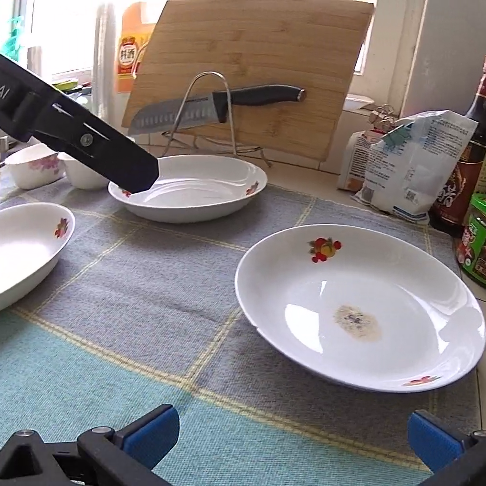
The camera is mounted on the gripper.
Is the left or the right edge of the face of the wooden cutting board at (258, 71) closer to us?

Right

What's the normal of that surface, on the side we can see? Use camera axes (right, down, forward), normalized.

x=-0.45, y=0.06, z=-0.89

